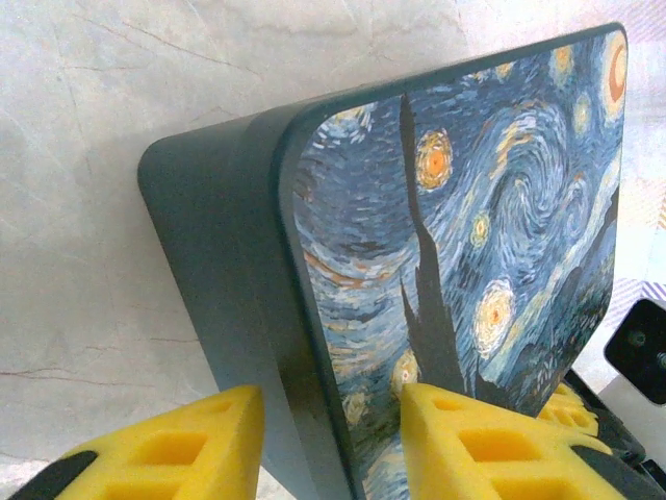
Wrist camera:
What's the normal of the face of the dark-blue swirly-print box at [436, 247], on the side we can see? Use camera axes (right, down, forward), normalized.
[0.66, 0.15, -0.73]
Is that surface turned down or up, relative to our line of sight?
Down.
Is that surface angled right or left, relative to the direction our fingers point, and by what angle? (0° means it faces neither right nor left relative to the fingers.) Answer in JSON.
{"direction": "right", "degrees": 41}
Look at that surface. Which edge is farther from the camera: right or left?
Right.
